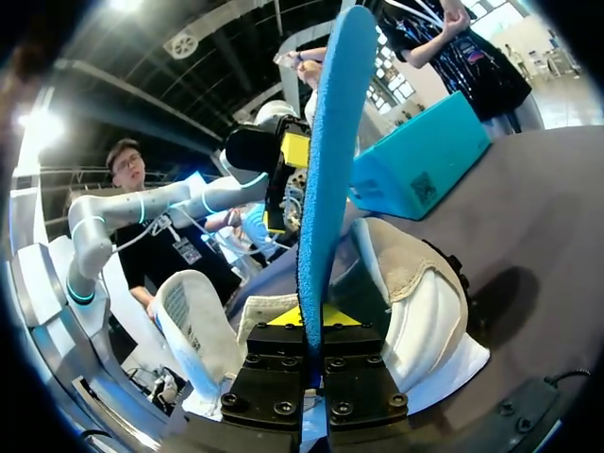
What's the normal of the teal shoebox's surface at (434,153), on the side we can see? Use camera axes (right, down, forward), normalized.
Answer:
(0.03, 0.14, -0.99)
